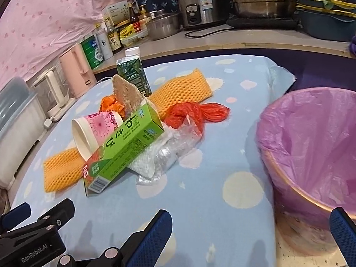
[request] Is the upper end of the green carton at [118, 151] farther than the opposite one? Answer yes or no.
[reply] no
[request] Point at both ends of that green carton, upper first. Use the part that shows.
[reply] [157, 114] and [83, 191]
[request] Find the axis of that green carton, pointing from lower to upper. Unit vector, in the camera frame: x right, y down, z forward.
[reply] x=0.77, y=-0.61, z=-0.16
